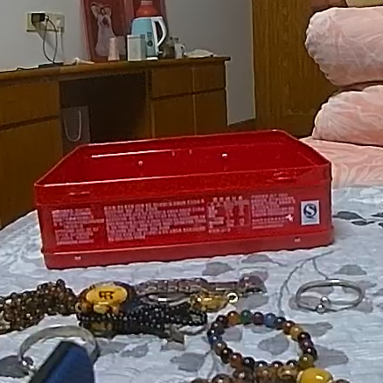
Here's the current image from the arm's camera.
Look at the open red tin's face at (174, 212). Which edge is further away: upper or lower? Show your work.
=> Normal (right, down, forward): [0.02, 0.21, -0.98]
Result: the lower edge
